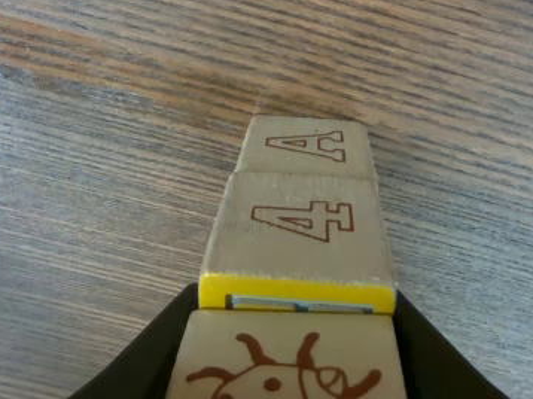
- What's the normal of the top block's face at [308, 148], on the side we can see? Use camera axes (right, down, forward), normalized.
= (0.02, -0.83, -0.55)
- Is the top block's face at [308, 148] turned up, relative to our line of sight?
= yes
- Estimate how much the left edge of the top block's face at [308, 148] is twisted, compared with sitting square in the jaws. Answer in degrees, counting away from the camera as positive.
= -3
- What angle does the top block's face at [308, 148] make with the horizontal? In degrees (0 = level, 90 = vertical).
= 90 degrees
